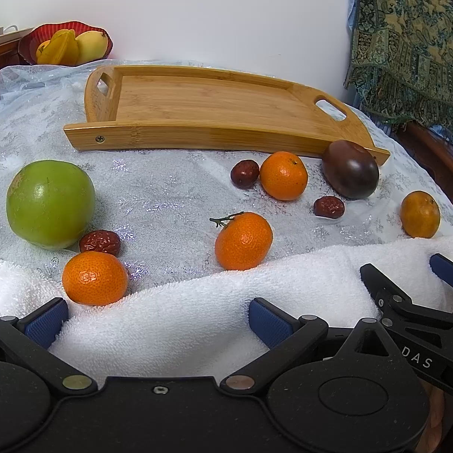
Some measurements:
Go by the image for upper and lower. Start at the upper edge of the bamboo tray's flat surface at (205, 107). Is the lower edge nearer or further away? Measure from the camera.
nearer
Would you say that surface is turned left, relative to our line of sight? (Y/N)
N
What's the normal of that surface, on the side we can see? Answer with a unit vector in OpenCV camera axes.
[0.22, -0.71, -0.67]
